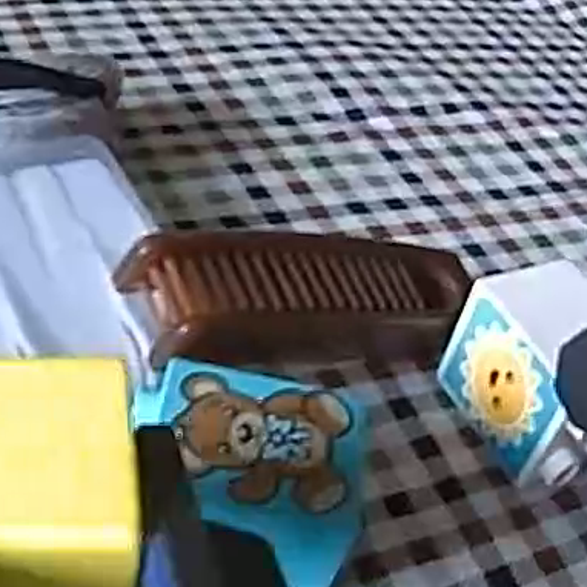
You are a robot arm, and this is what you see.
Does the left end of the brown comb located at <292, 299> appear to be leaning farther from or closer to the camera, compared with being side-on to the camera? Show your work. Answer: Ends: left <112, 292>; right <472, 303>
Axis, right to left (right, down, forward): [-0.73, -0.03, -0.68]
Result: Closer to the camera
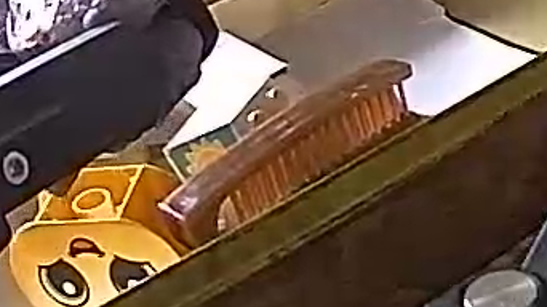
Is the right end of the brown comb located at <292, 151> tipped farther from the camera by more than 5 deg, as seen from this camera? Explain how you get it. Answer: Ends: right <414, 74>; left <172, 227>
Axis, left to right (right, down, forward): [0.77, -0.47, 0.44]
Result: Yes
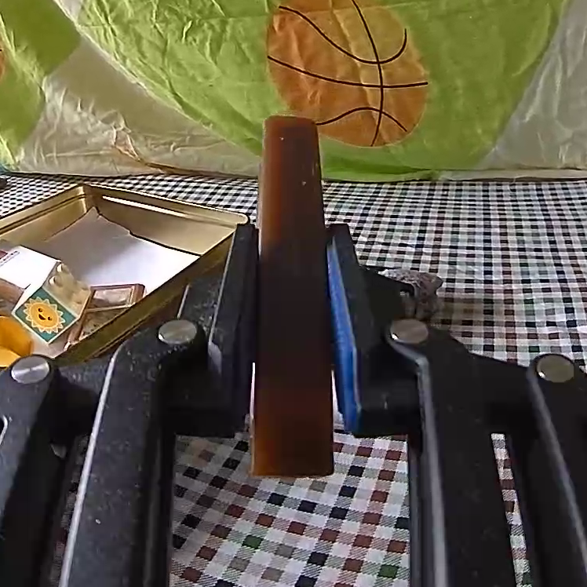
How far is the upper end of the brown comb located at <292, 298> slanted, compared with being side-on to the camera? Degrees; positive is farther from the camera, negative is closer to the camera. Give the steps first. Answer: Ends: upper <291, 116>; lower <292, 477>
Axis, lower to upper (right, down, forward): [-0.01, -0.91, 0.41]
Result: 27
